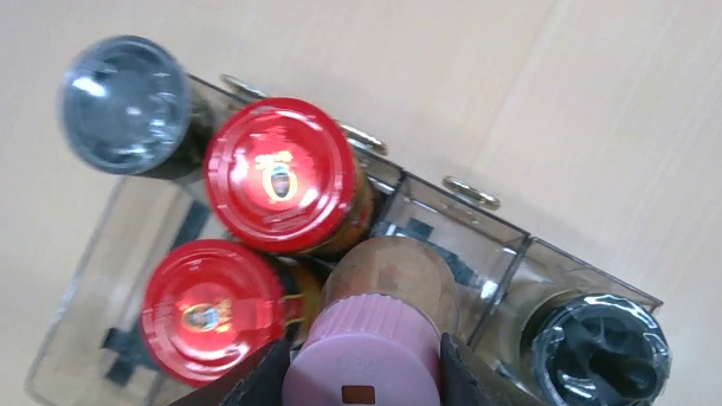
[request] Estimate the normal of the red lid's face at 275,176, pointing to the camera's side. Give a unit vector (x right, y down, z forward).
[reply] [-0.14, -0.15, -0.98]
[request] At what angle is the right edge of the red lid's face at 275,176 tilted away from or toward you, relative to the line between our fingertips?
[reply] Toward me by 5°
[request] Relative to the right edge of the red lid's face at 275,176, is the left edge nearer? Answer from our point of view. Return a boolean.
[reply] False
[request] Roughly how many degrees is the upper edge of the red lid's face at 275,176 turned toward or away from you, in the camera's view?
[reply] Away from me by 12°
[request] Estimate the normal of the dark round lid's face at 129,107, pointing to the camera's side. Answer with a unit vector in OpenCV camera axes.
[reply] [-0.16, -0.10, -0.98]
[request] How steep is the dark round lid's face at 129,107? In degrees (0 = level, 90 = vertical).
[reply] 4°
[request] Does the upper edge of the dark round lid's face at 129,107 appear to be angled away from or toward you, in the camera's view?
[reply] Away from me
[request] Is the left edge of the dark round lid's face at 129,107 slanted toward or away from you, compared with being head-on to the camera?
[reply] Away from me
